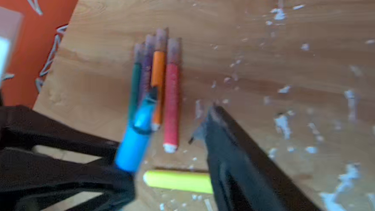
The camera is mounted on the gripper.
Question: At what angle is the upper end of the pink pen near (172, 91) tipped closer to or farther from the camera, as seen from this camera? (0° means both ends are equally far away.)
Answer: 22 degrees farther from the camera.

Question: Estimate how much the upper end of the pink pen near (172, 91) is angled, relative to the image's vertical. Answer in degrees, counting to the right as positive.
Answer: 2

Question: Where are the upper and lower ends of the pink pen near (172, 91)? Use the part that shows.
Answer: (174, 37) and (170, 152)

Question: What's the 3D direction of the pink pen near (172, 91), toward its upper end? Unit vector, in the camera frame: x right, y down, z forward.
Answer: x=0.07, y=-0.94, z=0.34

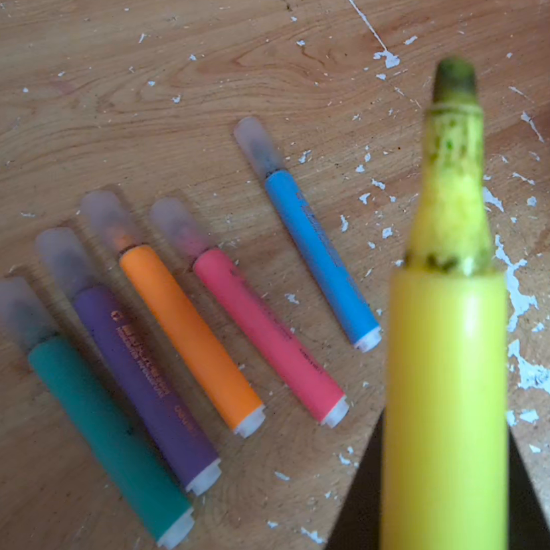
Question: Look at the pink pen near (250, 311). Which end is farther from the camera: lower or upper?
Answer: The upper end.

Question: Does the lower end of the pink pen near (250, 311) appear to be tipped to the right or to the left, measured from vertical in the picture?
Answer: To the right.

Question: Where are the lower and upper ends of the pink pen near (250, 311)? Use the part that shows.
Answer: (340, 421) and (158, 200)

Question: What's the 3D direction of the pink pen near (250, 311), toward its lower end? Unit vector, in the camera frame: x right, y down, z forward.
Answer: x=0.63, y=0.71, z=-0.31

